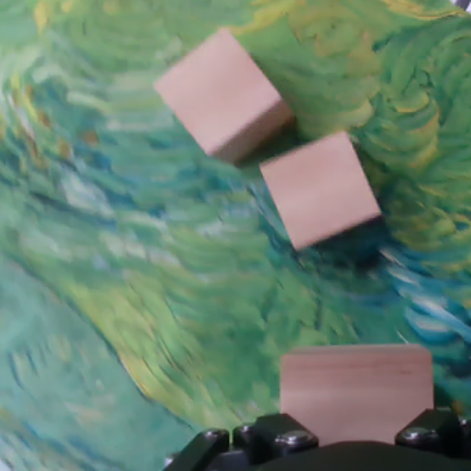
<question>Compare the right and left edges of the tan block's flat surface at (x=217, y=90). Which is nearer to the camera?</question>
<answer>The right edge</answer>
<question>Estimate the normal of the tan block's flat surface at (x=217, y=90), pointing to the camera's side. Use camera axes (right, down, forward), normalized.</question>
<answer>[-0.26, -0.01, -0.97]</answer>
